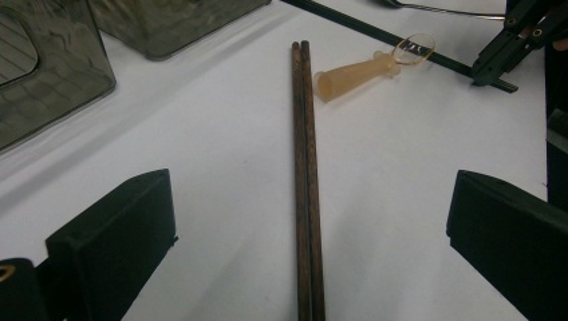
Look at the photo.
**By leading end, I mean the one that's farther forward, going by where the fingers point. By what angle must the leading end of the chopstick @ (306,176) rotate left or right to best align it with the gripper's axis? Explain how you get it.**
Ends: upper (300,41); lower (312,320)
Axis, lower to upper (right, down, forward): (0.01, -0.79, 0.61)
Fingers: (0.00, -0.32, 0.95)
Result: 0 deg

